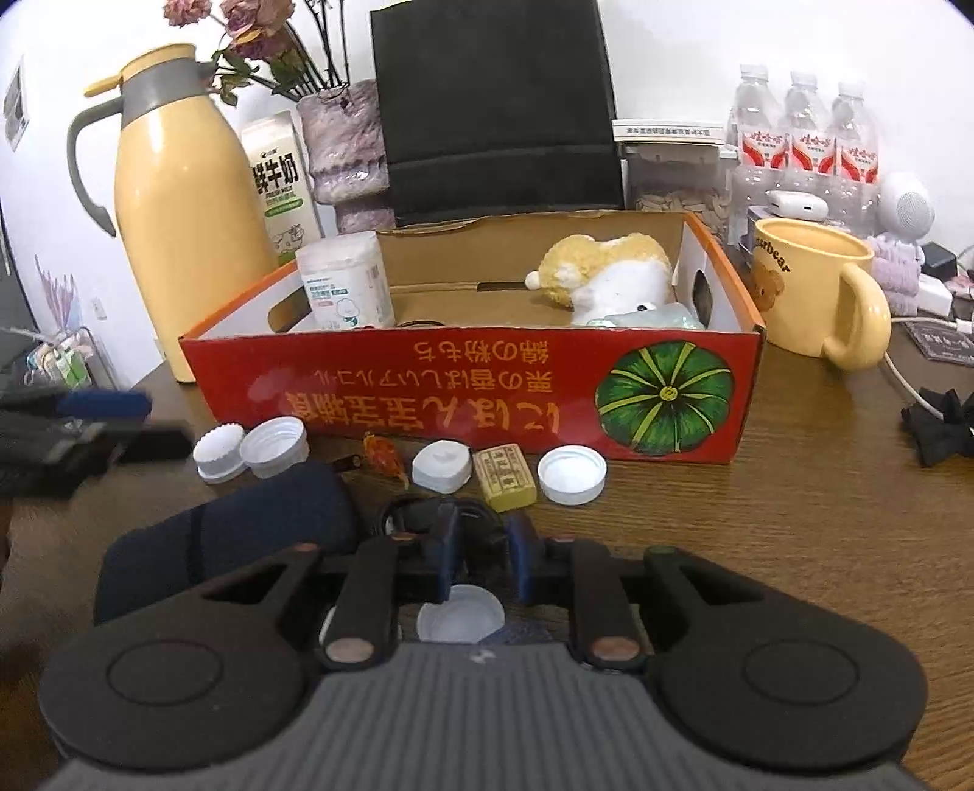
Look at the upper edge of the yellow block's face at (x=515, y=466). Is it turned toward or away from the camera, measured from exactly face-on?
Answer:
away
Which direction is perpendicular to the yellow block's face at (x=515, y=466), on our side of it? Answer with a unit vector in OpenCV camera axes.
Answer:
[-0.13, -0.80, -0.59]
